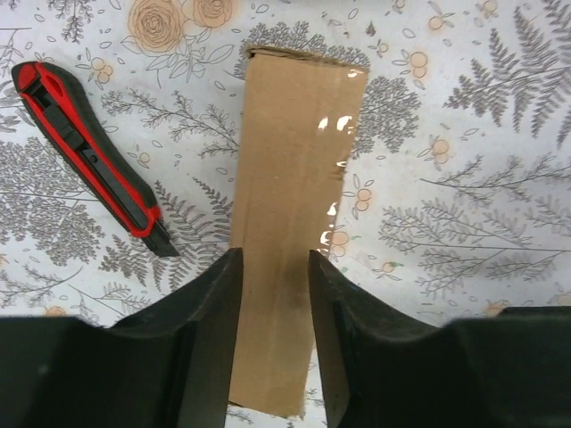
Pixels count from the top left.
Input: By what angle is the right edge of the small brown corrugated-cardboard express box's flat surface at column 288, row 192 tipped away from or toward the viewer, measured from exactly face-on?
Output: Toward by 8 deg
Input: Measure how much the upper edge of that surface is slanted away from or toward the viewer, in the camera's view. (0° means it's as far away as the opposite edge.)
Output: Toward by 7 deg
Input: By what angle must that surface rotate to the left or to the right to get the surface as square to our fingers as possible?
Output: Turn it right by 12 deg
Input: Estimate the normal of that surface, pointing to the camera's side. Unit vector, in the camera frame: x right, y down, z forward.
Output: x=-0.14, y=0.18, z=-0.97
